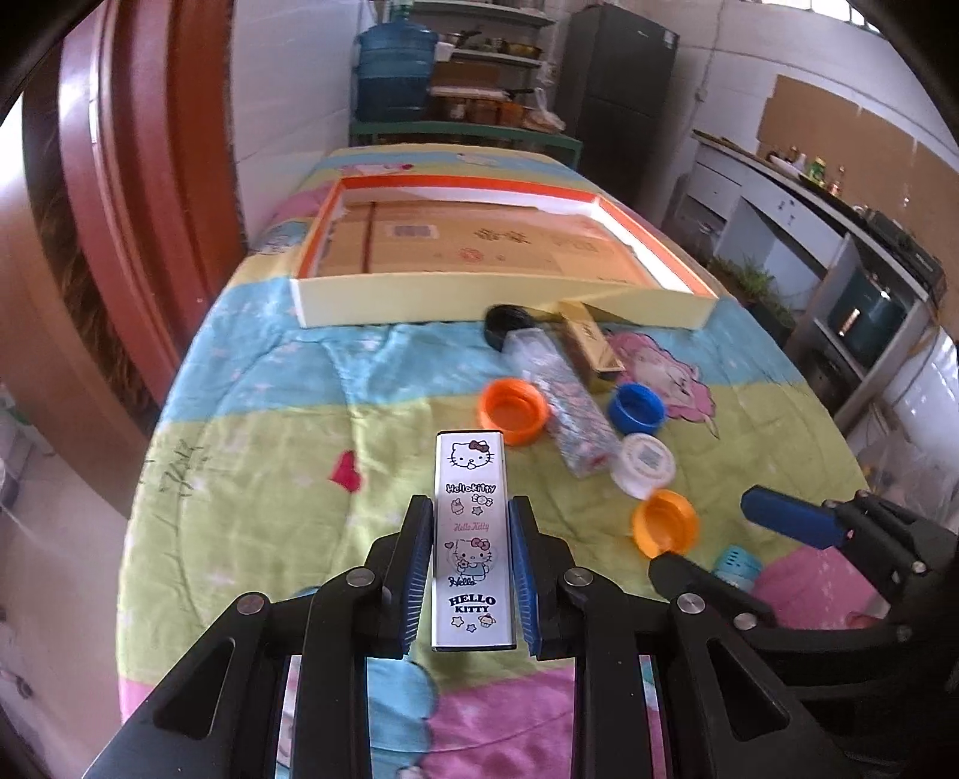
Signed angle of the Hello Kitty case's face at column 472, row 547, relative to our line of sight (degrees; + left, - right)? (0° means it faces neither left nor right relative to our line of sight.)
-2
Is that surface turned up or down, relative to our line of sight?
Up.
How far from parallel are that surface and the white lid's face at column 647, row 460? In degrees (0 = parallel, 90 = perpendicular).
7°.
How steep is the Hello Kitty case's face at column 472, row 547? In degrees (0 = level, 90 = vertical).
8°.
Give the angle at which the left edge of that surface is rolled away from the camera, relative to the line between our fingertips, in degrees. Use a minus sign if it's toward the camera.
-1
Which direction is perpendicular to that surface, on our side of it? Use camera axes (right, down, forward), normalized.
(0.04, -0.61, -0.79)
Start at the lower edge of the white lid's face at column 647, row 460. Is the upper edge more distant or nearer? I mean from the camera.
More distant.
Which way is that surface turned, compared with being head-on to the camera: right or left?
Right.
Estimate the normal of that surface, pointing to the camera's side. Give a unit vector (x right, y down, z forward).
(0.11, -0.69, -0.72)
